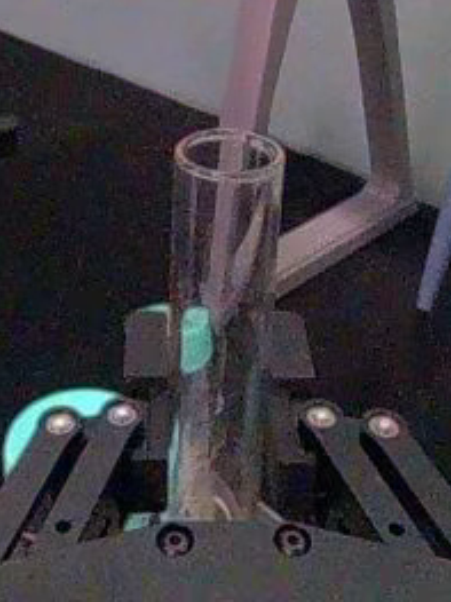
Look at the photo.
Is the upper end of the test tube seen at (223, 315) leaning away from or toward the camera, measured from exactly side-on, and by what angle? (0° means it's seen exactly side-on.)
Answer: 30 degrees toward
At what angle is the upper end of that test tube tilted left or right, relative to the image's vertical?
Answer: 2 degrees right
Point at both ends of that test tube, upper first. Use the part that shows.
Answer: (230, 129) and (214, 521)
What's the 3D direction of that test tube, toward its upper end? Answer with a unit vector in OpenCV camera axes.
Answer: (0.04, -0.88, -0.47)
